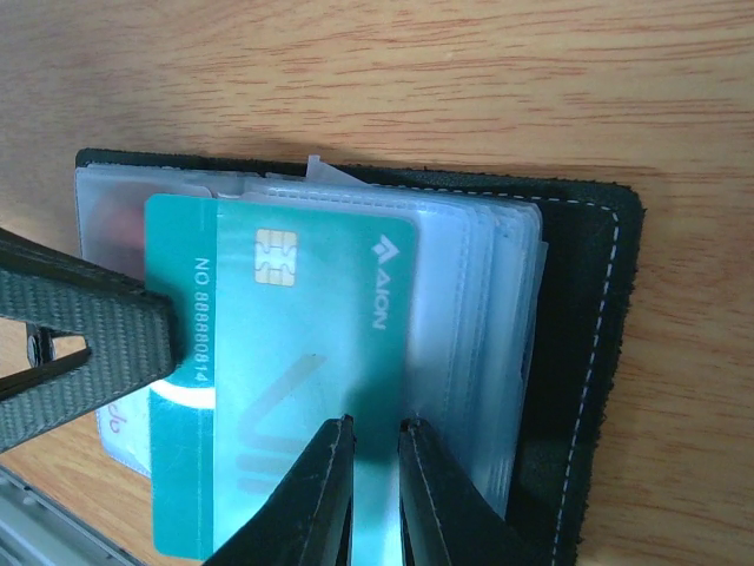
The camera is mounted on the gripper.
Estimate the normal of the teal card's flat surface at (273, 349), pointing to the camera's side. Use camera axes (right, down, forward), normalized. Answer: (-0.26, 0.18, -0.95)
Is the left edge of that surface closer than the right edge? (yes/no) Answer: No.
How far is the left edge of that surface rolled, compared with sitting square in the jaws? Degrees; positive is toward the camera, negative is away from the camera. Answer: -15
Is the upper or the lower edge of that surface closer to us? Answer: Upper.
